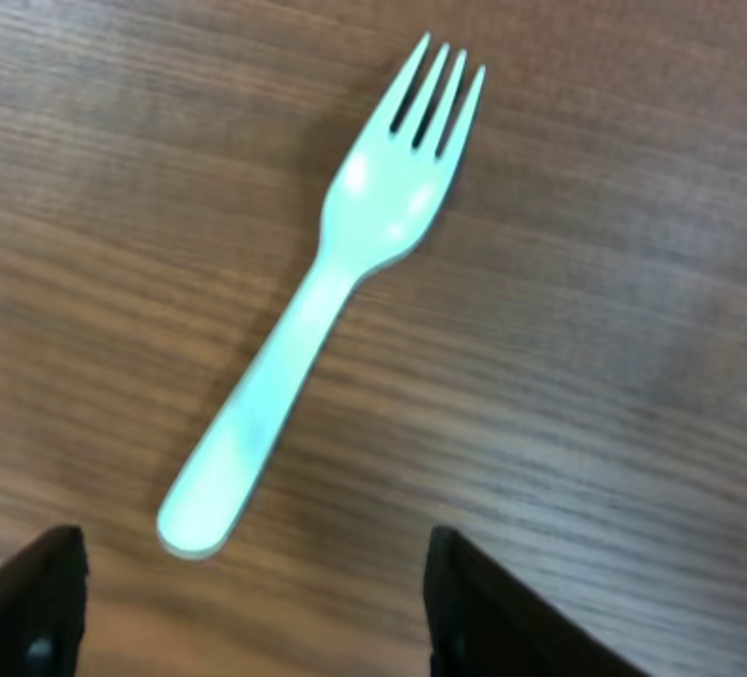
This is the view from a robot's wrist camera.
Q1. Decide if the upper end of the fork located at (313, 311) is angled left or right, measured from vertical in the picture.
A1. right

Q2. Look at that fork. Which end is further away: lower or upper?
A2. the lower end

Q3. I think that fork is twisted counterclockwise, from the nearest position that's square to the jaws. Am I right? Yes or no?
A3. no

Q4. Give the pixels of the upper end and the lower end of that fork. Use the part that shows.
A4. (464, 52) and (172, 553)

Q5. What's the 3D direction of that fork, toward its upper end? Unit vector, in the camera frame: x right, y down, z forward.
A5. x=0.51, y=-0.81, z=-0.29

